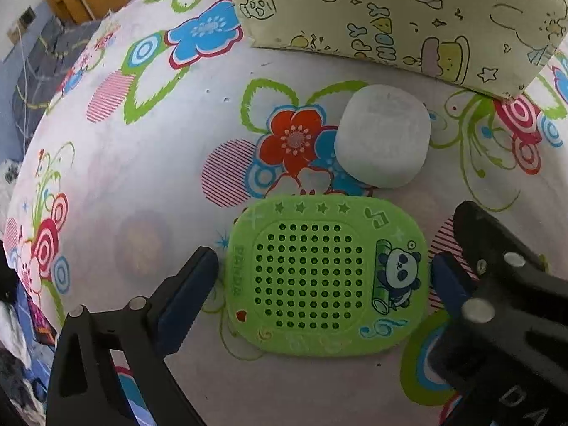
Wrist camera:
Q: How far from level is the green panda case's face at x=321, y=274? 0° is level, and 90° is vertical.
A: 1 degree
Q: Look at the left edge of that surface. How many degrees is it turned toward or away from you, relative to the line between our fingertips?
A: 1 degree away
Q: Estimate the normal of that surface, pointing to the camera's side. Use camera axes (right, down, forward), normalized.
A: x=-0.15, y=-0.21, z=-0.97
